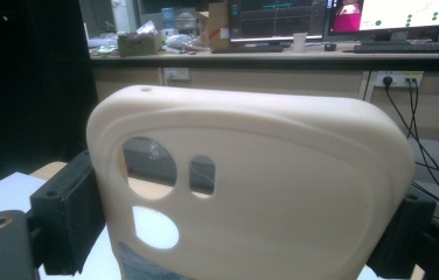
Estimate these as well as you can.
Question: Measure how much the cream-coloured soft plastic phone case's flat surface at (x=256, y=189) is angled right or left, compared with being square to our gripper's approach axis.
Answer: left by 14 deg

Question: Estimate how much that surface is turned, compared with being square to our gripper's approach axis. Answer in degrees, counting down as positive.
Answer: 3

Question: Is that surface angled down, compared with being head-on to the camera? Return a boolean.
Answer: true

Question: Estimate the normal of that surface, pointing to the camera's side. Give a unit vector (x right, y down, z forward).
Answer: x=-0.14, y=0.35, z=-0.93

